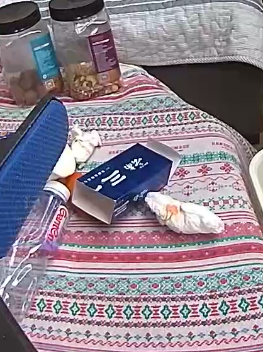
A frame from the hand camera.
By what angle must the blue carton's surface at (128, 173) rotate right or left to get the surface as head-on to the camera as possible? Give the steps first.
Normal (right, down, forward): x=0.03, y=-0.78, z=-0.63
Result: turn it left by 3 deg
